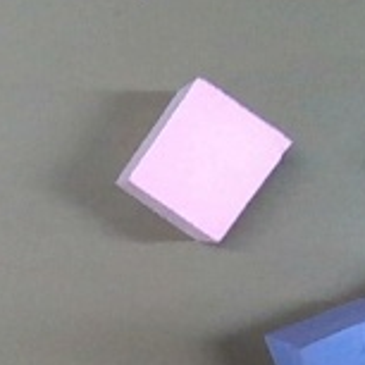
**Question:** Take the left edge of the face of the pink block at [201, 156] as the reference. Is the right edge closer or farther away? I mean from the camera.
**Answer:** farther away

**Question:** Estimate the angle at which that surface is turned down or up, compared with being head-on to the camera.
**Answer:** 4° up

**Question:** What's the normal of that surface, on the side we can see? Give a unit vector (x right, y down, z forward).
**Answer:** x=0.20, y=-0.04, z=-0.98

